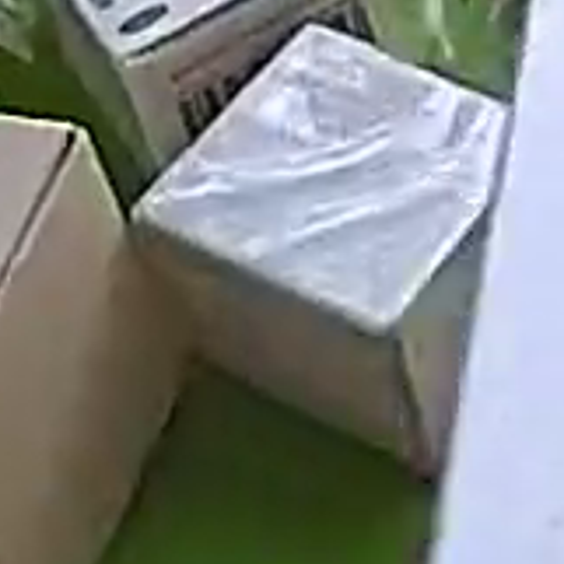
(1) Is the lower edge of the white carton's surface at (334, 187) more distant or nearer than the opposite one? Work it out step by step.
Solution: Normal (right, down, forward): x=-0.23, y=-0.59, z=-0.77
Result: Nearer.
